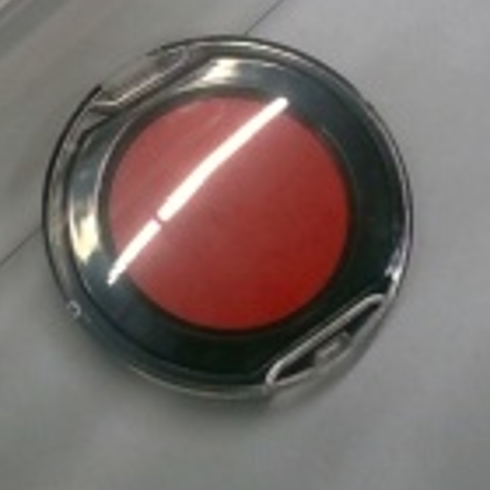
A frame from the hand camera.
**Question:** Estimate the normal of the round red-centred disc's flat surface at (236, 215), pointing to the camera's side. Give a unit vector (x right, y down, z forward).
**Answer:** (0.10, -0.21, -0.97)

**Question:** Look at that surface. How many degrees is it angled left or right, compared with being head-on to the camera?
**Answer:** right by 5°

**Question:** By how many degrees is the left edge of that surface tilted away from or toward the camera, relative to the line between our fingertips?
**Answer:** toward the camera by 5°

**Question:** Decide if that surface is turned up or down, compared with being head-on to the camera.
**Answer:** up

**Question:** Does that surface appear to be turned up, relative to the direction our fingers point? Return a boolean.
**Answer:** true

